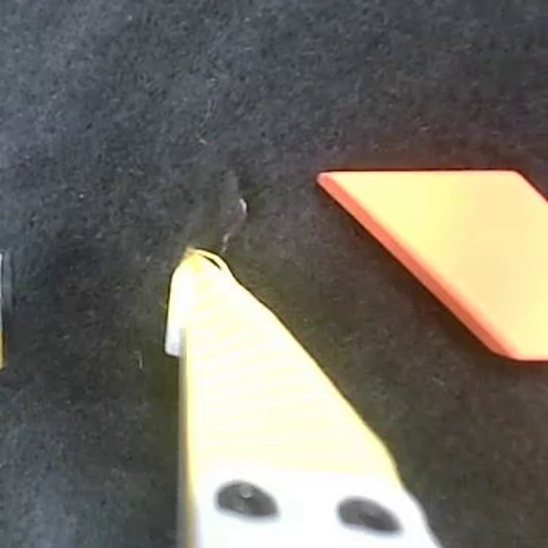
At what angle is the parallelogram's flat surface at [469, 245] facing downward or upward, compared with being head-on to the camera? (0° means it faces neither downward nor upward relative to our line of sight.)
4 degrees down
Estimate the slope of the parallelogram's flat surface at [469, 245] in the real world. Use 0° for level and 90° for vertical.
4 degrees
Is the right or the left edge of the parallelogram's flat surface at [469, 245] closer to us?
left
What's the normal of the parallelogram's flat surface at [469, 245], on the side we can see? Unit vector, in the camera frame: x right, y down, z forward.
[0.27, 0.10, -0.96]
